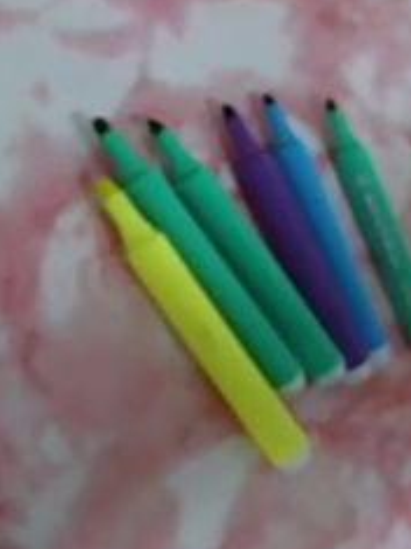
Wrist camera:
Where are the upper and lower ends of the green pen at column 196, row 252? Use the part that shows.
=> column 96, row 119 and column 299, row 385
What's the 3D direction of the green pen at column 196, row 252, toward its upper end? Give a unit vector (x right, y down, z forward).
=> (-0.60, -0.78, -0.17)
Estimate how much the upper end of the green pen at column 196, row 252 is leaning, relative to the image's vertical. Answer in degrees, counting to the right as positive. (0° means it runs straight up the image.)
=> -37
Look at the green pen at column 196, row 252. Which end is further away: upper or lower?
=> the lower end
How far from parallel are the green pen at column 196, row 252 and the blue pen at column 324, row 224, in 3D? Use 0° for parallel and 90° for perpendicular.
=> 19°
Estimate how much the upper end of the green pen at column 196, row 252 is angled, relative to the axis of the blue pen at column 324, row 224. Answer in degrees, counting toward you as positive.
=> 14
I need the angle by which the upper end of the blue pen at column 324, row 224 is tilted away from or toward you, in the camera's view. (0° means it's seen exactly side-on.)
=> 5° away from me
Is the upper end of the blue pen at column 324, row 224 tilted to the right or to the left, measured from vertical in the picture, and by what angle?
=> 25° to the left
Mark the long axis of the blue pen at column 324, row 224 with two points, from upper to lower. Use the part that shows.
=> column 264, row 97 and column 384, row 353
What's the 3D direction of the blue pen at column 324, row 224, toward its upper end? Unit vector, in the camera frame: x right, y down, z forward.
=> (-0.42, -0.91, 0.08)
